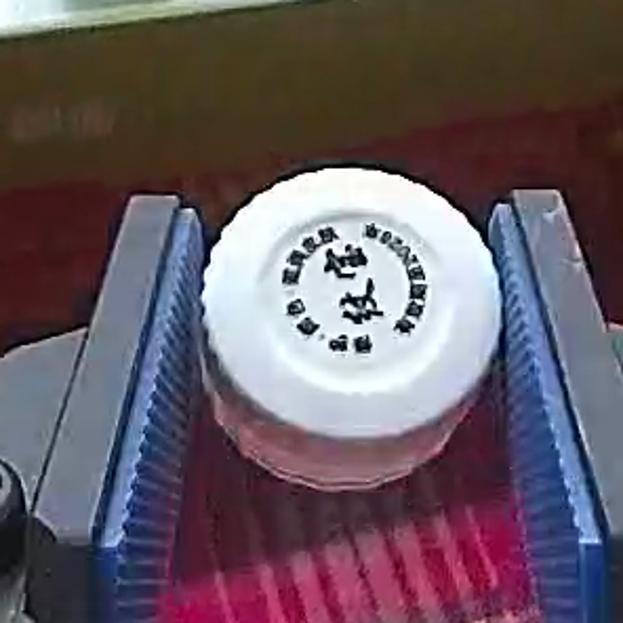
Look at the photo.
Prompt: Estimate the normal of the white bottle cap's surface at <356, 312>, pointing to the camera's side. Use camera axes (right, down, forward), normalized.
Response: x=0.03, y=-0.30, z=-0.95

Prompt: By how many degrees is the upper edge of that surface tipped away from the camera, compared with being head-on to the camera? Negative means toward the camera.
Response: 18

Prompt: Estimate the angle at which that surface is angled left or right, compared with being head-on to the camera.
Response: right by 4°

